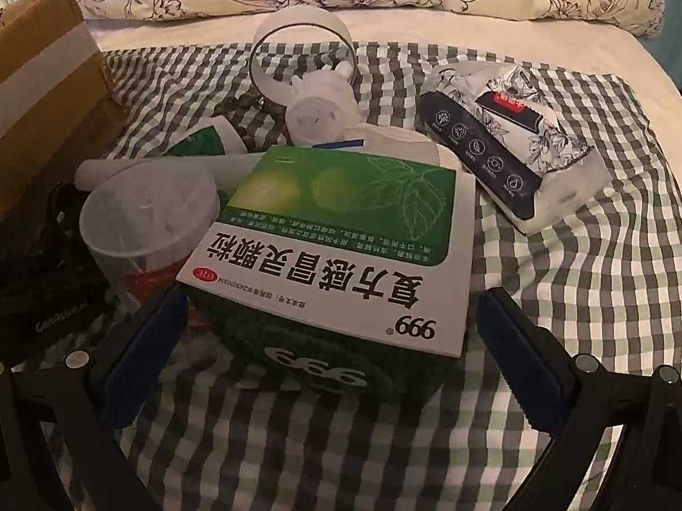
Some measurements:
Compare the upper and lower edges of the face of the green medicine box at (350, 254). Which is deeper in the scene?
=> Upper.
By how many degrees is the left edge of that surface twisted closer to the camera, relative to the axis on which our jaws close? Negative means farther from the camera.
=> -6
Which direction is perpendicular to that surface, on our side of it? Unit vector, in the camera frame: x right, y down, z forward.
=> (-0.08, -0.55, -0.83)
